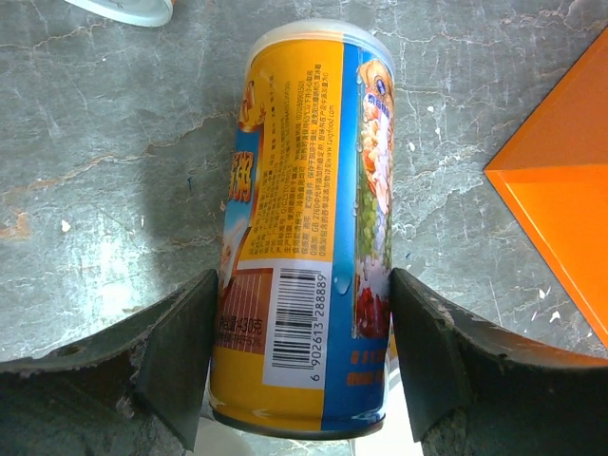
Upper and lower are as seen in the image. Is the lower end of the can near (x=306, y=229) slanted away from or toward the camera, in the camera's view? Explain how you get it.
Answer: Ends: lower (x=296, y=438); upper (x=316, y=20)
Axis, upper to lower (right, down, forward): (-0.05, 0.98, -0.21)
Result: Toward
